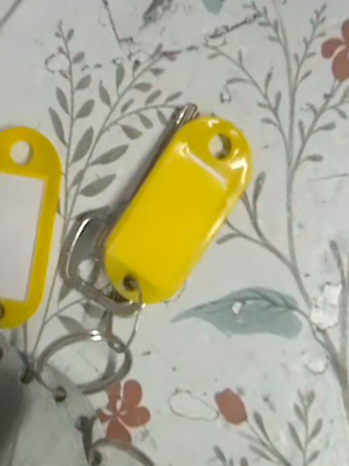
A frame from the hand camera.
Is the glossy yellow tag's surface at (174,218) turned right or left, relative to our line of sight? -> right
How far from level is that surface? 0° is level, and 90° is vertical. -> 4°
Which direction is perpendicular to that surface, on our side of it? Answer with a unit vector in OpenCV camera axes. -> x=0.23, y=0.05, z=-0.97
